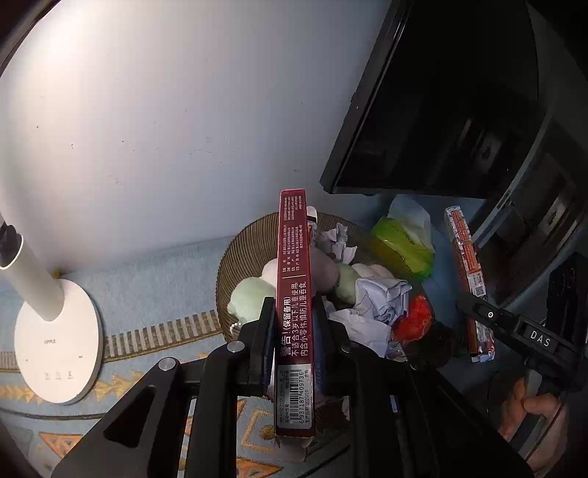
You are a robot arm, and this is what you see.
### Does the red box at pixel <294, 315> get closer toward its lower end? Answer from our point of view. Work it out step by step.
Ends: lower <295, 439>; upper <293, 189>
Axis, upper to lower (right, down, forward): (0.00, 0.79, -0.62)
Result: yes

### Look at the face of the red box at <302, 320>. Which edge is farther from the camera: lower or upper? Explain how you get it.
Normal (right, down, forward): (-0.16, -0.61, -0.78)
Result: upper

